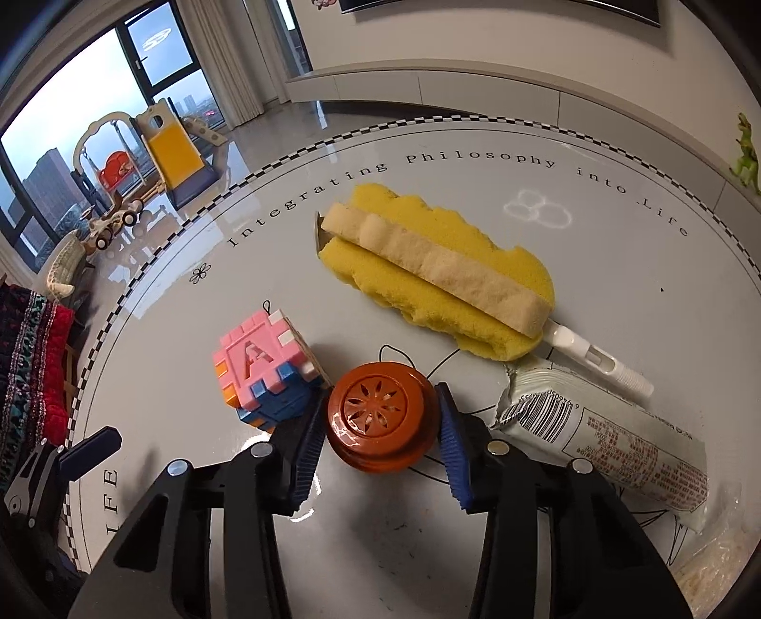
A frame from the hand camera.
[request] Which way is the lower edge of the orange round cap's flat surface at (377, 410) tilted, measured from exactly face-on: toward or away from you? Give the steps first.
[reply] Normal (right, down, forward): [-0.17, -0.61, -0.78]
Result: Toward.
